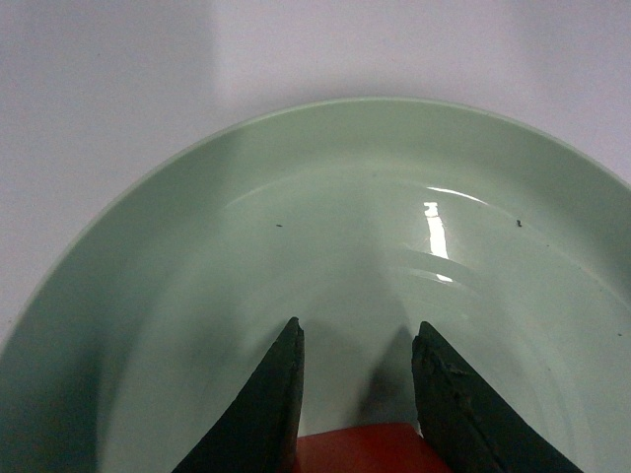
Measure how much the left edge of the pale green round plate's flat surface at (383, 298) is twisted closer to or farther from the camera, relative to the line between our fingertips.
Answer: Closer to the camera by 4°.
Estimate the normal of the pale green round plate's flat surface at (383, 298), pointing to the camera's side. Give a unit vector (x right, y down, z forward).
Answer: (0.05, -0.16, -0.99)
